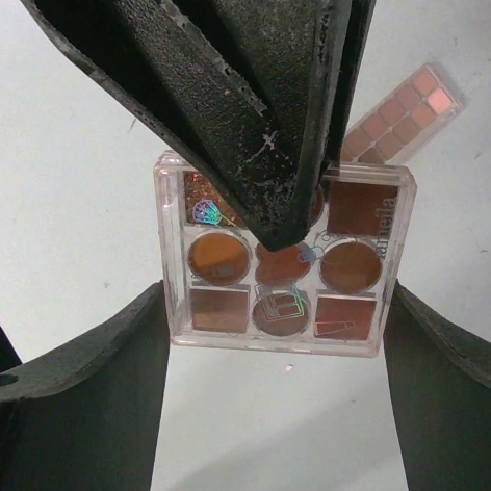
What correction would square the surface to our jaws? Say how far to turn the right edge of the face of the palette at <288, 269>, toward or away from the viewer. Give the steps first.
Normal (right, down, forward): x=-0.12, y=0.47, z=-0.87
Line between the fingertips: x=1.00, y=0.00, z=-0.08
Result: turn it 3° away from the viewer
